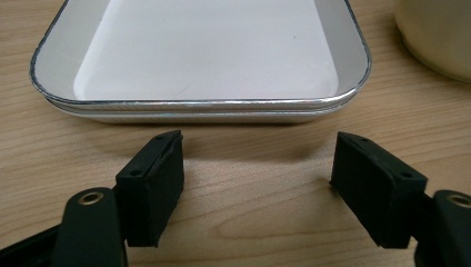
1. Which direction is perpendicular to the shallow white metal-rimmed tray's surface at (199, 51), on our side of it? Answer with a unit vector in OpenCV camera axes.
x=0.01, y=-0.49, z=-0.87
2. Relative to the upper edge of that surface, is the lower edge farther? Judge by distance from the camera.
no
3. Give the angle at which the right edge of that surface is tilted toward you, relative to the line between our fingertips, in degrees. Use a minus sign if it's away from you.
-1
